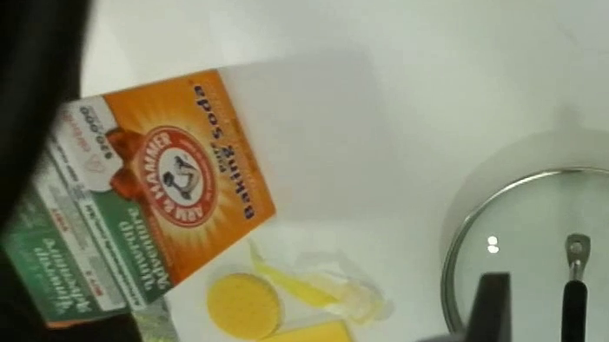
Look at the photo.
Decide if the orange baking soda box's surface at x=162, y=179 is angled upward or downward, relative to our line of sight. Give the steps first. Normal (right, down, forward): [0.87, -0.18, -0.46]
Result: Upward
